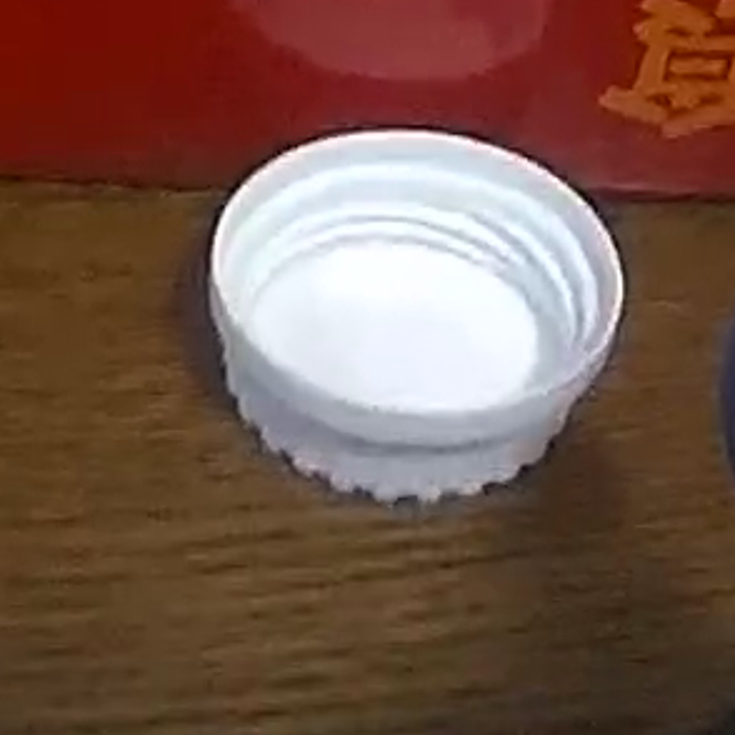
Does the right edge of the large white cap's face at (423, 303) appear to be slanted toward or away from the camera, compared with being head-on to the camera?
away
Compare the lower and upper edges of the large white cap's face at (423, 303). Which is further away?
upper
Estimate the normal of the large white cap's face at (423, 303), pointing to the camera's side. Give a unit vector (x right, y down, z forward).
(0.13, -0.59, -0.79)
